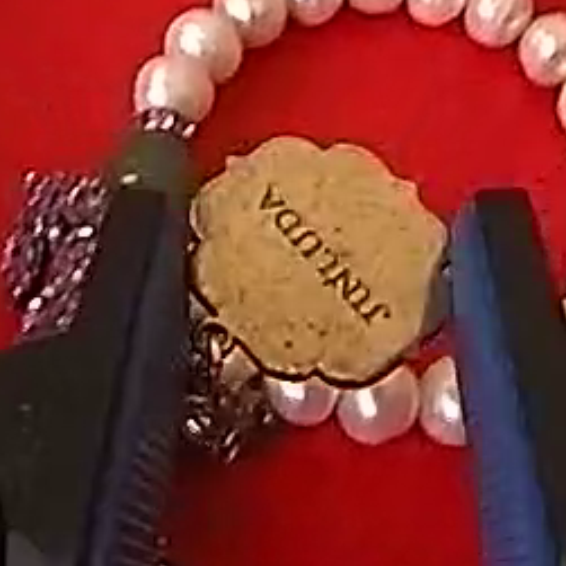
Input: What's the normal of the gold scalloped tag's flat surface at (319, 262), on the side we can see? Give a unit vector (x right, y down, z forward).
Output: [0.12, -0.12, -0.99]
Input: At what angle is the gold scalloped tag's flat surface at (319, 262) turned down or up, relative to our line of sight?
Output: 8 deg up.
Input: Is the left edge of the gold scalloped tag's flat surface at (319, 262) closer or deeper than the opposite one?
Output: Closer.
